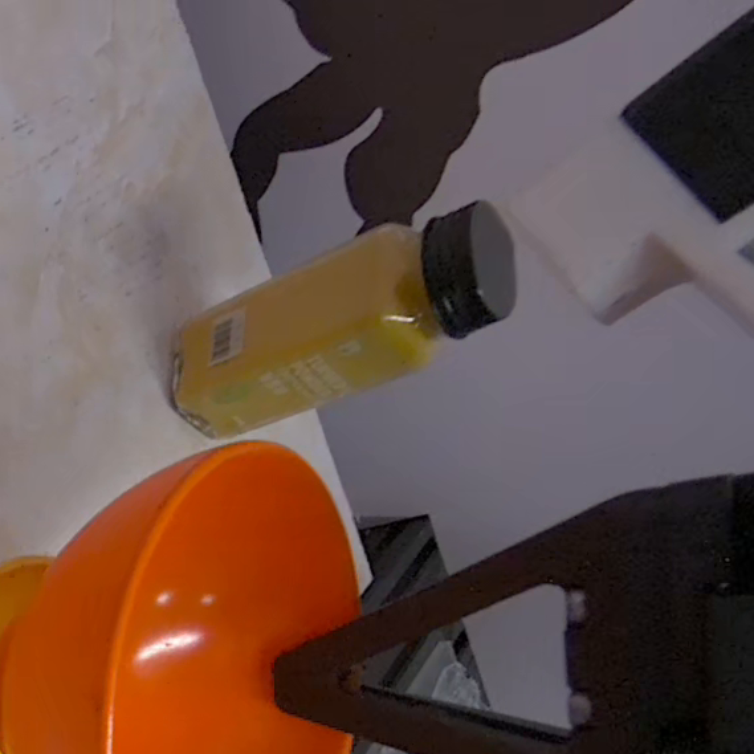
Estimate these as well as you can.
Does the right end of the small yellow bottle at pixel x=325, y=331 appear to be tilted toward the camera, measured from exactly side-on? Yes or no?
yes
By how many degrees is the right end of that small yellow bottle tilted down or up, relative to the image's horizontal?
25 degrees up
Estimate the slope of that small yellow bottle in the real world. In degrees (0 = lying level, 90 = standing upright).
87 degrees
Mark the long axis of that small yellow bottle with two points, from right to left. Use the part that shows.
x=512, y=244 and x=173, y=403
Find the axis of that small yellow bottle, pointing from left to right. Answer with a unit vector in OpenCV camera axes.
(0.89, -0.31, -0.34)
